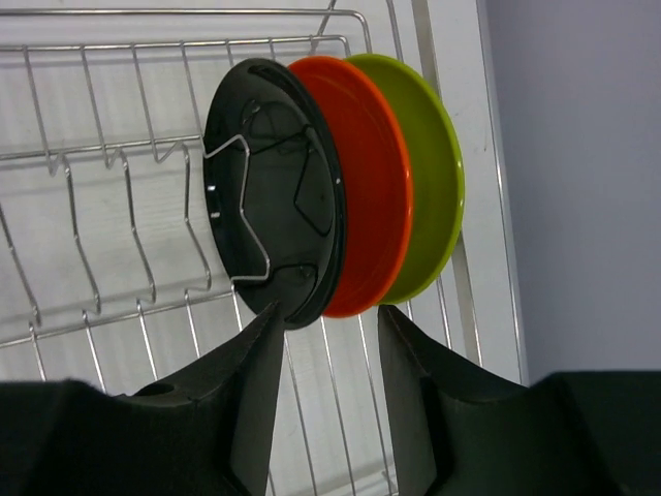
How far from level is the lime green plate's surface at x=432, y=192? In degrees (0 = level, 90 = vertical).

48 deg.

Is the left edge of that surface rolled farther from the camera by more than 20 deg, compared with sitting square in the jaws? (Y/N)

Y

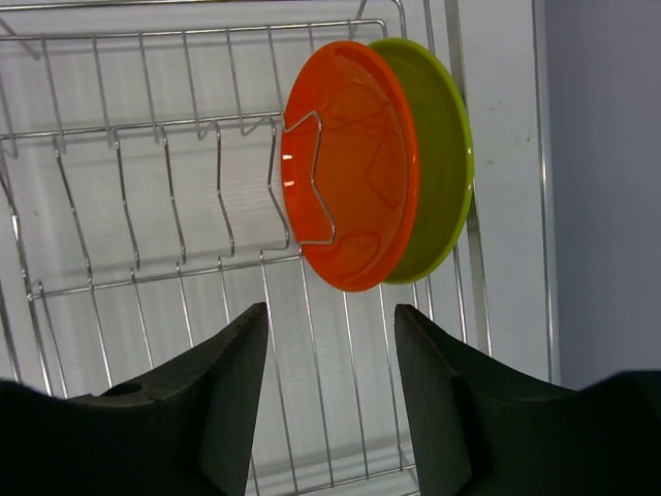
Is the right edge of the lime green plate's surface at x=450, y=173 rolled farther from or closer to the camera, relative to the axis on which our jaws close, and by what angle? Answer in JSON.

{"direction": "closer", "degrees": 37}

